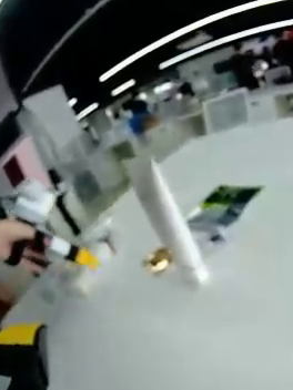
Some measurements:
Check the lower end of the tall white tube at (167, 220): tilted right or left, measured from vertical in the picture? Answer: right
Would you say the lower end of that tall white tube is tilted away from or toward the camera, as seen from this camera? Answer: away
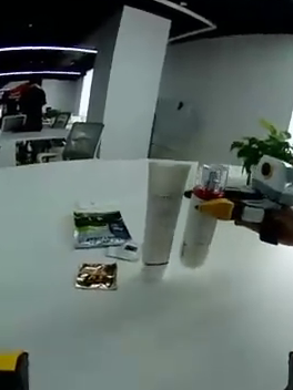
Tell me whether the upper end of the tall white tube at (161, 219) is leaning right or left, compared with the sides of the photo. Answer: right
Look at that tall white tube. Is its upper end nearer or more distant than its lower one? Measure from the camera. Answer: nearer
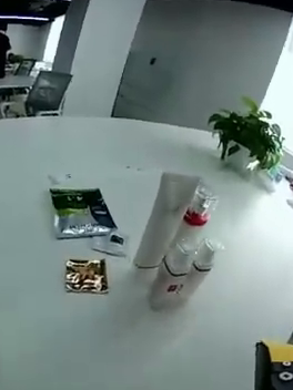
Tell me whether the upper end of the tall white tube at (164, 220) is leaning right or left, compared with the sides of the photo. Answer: right
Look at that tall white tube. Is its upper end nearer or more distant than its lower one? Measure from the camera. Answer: nearer
